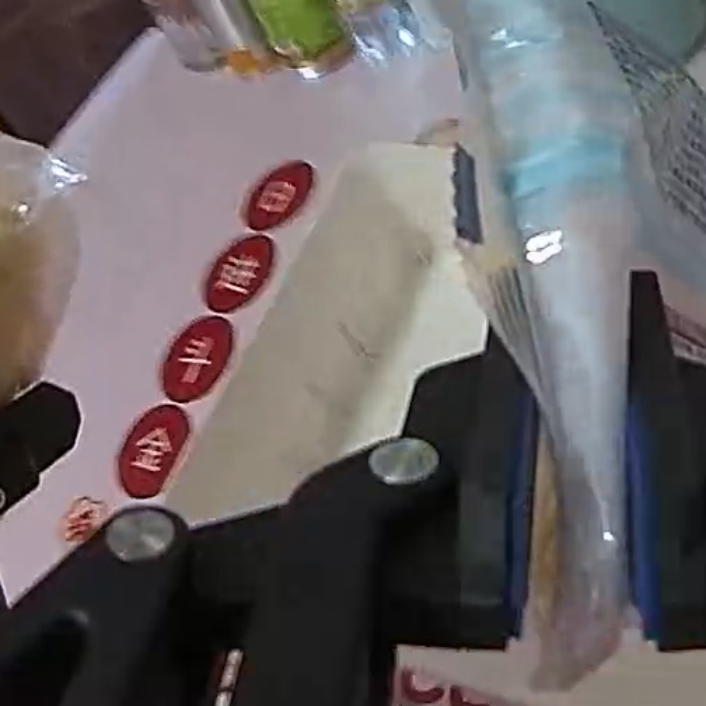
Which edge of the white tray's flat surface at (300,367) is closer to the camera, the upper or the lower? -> The upper edge
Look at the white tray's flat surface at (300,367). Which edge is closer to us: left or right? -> The left edge
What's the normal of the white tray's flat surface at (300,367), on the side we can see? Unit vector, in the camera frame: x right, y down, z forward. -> [0.77, 0.11, -0.63]
